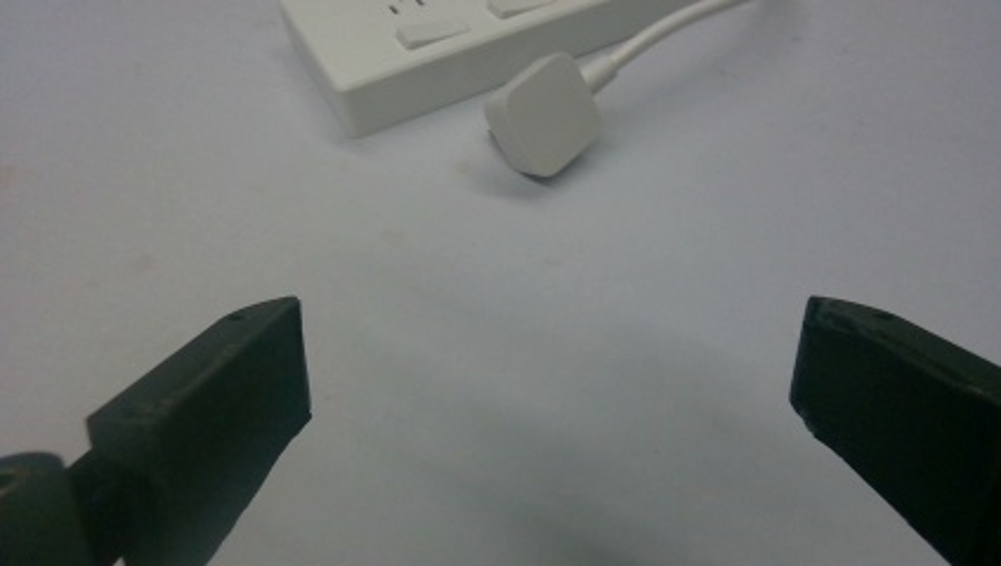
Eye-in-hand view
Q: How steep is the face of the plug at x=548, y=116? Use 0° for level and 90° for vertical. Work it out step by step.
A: Normal (right, down, forward): (0.47, 0.26, -0.84)
Up: (-0.01, -0.57, -0.82)
Result: 57°
